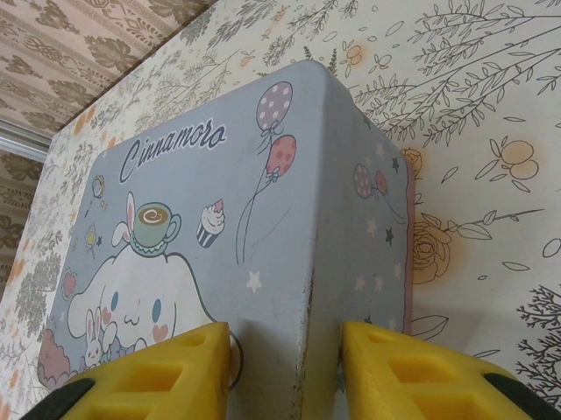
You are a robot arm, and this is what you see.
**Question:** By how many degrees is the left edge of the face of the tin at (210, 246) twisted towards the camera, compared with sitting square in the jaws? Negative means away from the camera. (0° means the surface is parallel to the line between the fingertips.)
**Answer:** -38

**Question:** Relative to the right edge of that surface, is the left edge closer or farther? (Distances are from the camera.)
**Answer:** Farther.

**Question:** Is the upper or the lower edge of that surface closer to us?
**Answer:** The lower edge.

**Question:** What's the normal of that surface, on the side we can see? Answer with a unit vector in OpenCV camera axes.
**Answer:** [-0.63, -0.26, -0.73]

